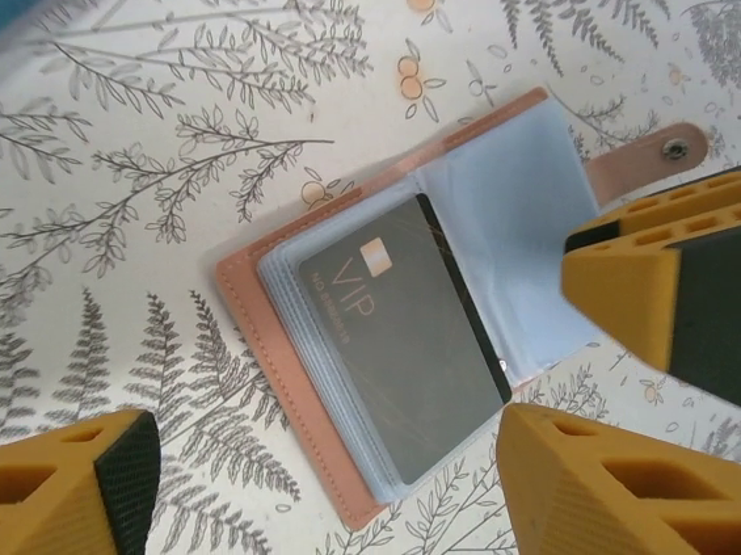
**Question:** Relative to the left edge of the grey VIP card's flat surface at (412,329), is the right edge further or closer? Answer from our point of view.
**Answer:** Further

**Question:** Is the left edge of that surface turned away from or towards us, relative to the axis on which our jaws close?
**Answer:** Towards us

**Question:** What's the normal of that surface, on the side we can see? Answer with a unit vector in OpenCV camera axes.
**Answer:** (0.44, 0.07, -0.90)

